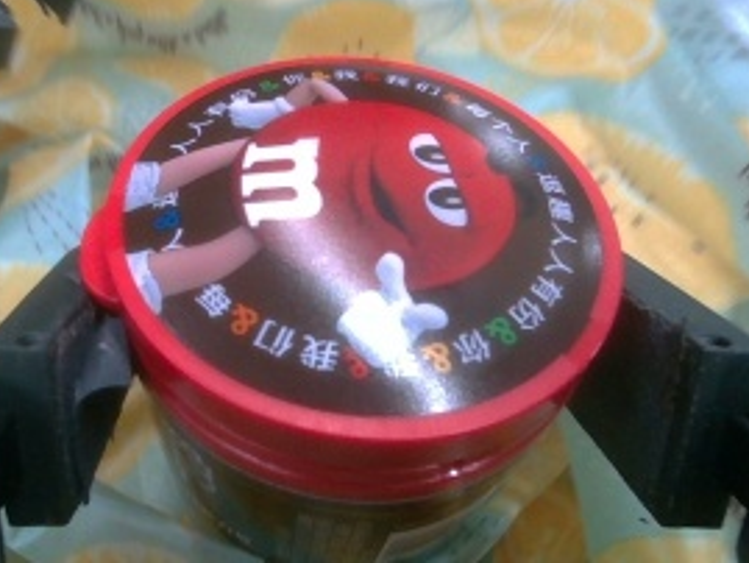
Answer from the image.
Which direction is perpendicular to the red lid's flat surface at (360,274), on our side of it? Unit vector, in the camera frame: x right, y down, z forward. [0.14, -0.56, -0.81]
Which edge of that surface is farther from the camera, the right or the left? the right edge
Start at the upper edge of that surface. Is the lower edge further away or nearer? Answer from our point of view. nearer
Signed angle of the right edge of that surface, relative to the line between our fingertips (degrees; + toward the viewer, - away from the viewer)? -1
